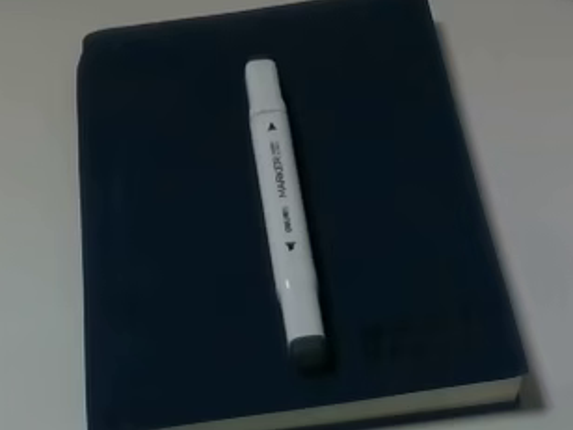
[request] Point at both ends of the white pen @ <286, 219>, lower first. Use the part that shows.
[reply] <311, 371> and <259, 59>
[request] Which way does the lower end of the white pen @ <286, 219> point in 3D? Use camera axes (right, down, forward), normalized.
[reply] [0.12, 0.71, -0.69]
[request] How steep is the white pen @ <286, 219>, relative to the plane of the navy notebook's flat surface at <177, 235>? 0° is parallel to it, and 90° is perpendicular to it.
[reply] 1°.
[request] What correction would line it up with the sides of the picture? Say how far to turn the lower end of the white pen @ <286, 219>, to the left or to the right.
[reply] Turn it 10° to the left.
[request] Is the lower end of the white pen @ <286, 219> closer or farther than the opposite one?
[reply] Closer.
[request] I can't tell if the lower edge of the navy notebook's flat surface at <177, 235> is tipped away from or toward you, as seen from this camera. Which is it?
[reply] Toward me.
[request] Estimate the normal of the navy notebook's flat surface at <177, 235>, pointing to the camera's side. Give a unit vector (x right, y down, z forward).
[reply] [-0.07, -0.67, -0.74]
